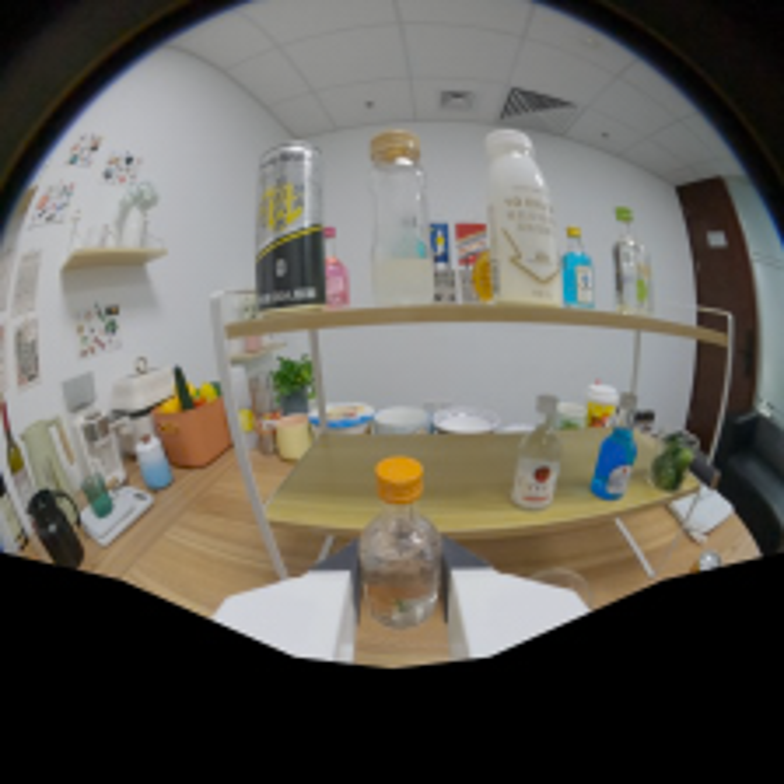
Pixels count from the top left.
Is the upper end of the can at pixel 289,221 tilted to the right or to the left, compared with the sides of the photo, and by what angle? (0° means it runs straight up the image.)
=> right by 1°
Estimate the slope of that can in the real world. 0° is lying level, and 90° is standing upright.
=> 88°
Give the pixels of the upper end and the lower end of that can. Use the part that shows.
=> 294,142 and 290,305
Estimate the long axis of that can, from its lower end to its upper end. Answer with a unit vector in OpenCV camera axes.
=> x=-0.03, y=-0.96, z=-0.26
